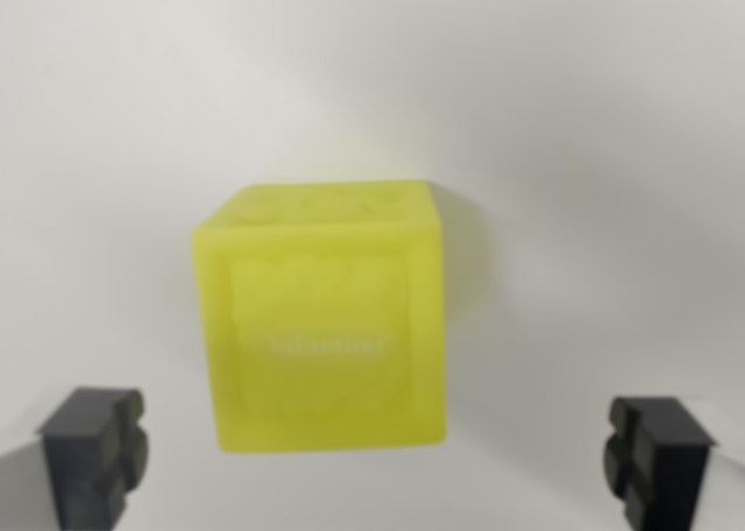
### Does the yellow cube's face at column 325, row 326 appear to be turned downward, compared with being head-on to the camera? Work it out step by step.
Normal (right, down, forward): x=-0.01, y=0.26, z=-0.96
Result: Yes

